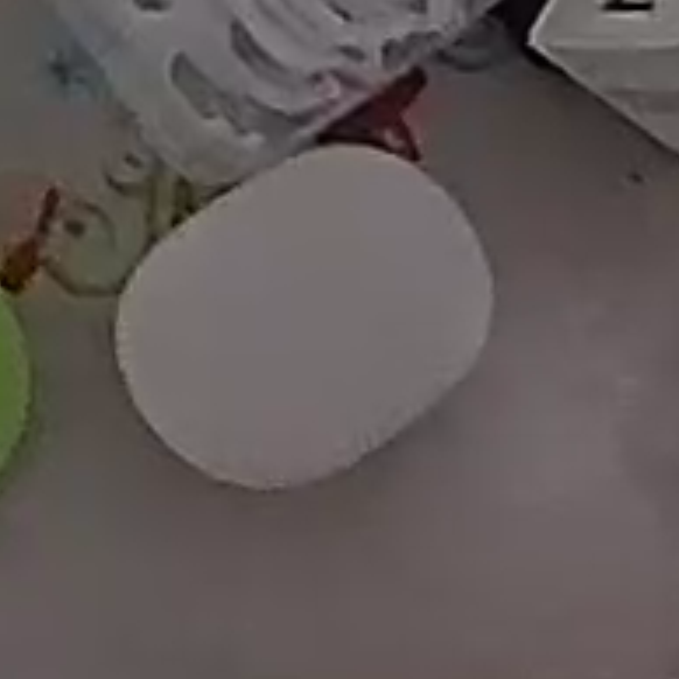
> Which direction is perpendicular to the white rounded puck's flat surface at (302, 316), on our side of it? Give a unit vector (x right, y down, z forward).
[0.25, 0.01, -0.97]
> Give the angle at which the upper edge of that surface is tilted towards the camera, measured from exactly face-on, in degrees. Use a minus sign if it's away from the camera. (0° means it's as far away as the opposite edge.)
0
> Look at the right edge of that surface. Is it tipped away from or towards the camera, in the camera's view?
Away
